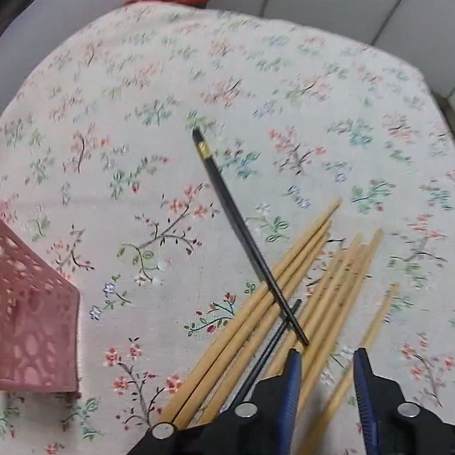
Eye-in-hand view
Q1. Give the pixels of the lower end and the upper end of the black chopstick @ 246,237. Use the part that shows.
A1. 306,345 and 193,128

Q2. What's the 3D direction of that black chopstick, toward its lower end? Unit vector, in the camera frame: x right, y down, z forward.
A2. x=0.40, y=0.79, z=-0.47

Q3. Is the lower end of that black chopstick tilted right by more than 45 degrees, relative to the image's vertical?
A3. No.

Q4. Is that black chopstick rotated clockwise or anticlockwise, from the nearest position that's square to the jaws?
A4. Anticlockwise.

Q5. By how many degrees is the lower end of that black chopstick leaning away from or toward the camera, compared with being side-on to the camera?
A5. 30 degrees toward the camera.

